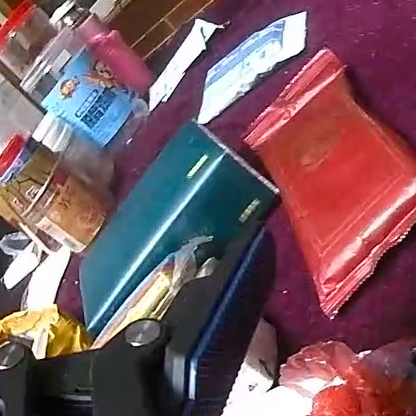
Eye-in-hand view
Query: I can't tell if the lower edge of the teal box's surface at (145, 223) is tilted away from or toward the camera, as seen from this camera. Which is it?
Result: toward the camera
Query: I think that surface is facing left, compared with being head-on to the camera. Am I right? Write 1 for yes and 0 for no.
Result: 1
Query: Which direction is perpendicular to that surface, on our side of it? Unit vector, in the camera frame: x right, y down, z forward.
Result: [-0.73, -0.51, -0.46]
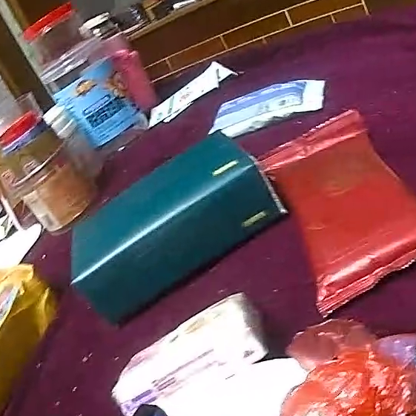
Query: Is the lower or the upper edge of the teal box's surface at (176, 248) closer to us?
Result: the upper edge
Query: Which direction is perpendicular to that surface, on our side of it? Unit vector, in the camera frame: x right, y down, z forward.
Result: [0.23, 0.39, -0.89]
